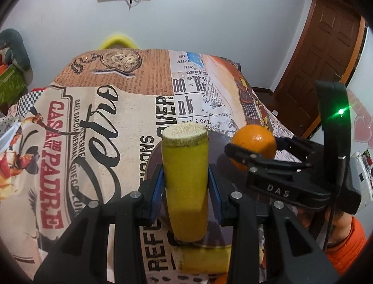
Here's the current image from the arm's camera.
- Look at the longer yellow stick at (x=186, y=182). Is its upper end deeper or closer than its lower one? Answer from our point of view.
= Closer.
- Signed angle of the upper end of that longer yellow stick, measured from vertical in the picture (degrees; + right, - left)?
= -3
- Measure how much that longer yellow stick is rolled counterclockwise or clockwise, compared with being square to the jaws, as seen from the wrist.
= Counterclockwise by 3 deg.
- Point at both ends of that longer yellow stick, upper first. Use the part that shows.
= (x=184, y=122) and (x=189, y=241)
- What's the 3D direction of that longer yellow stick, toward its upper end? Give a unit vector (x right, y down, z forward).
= (-0.04, -0.96, -0.26)
